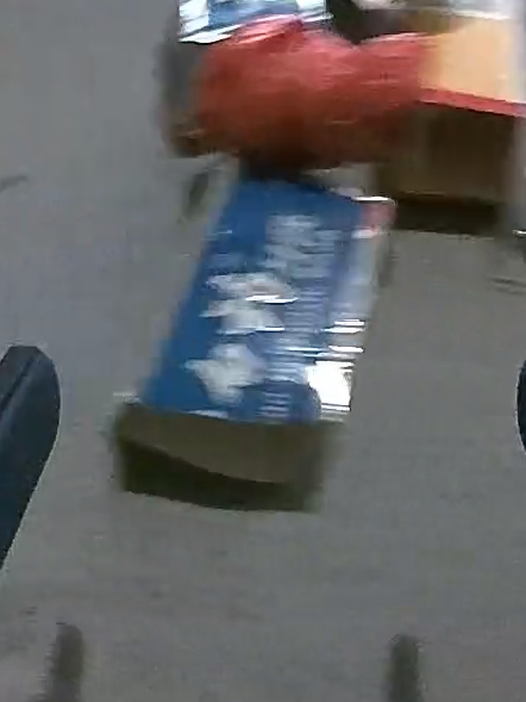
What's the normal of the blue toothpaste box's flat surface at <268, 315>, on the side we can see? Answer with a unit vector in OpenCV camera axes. [-0.04, -0.48, -0.87]
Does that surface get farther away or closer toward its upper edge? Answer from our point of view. Farther away.
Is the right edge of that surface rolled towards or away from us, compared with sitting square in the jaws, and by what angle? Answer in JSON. {"direction": "towards", "degrees": 2}
